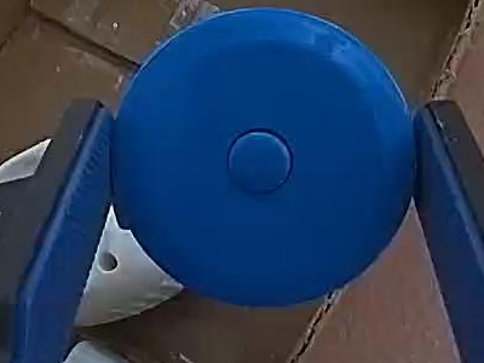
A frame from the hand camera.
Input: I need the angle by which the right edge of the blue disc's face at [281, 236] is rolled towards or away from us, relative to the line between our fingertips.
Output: Towards by 6 degrees.
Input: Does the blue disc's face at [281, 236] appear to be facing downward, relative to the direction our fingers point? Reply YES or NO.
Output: NO
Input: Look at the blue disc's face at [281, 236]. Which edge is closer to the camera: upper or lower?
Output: Upper.
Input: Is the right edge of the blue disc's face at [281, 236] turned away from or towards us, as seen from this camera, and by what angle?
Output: Towards by 4 degrees.
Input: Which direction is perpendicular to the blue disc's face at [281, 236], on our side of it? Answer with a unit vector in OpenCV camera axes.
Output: x=-0.12, y=0.20, z=-0.97
